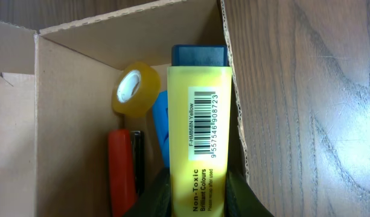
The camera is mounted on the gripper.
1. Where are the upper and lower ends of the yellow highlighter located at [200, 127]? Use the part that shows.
[198, 45] and [201, 216]
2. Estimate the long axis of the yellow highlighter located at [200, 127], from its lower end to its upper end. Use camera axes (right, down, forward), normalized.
x=-0.03, y=-0.99, z=-0.14
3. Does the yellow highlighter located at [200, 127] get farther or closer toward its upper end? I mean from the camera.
Closer.
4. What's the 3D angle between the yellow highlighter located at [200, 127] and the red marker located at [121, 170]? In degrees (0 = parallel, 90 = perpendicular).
11 degrees.
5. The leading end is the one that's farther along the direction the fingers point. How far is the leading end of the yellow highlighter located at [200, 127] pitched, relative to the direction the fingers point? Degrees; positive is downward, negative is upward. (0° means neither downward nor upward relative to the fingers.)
-72
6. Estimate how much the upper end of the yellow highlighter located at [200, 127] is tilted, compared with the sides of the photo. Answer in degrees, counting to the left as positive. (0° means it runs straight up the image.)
1
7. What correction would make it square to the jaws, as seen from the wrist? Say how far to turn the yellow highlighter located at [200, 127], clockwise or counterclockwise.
Turn it CW by 2 degrees.
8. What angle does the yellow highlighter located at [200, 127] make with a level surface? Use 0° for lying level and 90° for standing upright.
13 degrees.
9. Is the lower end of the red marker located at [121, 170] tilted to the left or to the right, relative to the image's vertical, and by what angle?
Right by 5 degrees.
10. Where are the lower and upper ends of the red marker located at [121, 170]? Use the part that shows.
[125, 215] and [118, 129]
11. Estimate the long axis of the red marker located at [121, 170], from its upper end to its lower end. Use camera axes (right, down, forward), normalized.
x=0.09, y=1.00, z=-0.04
